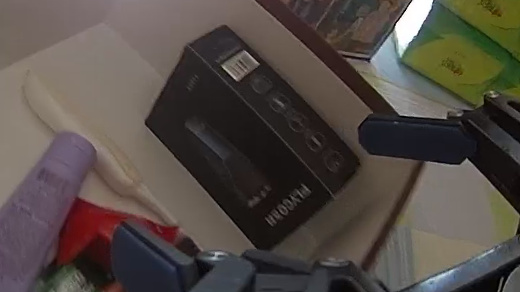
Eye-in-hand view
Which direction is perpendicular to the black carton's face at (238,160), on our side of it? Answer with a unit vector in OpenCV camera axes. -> x=-0.49, y=0.43, z=-0.76
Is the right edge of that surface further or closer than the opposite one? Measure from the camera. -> closer
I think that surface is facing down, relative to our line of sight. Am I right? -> yes
